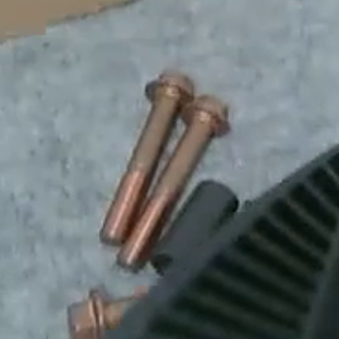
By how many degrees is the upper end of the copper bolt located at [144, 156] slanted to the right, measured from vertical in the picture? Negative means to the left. 21
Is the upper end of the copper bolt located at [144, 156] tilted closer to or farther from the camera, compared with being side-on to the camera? Farther from the camera
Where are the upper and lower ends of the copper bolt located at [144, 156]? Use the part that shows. [177, 72] and [110, 244]
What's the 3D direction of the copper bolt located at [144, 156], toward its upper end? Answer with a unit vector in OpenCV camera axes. [0.26, -0.83, 0.49]
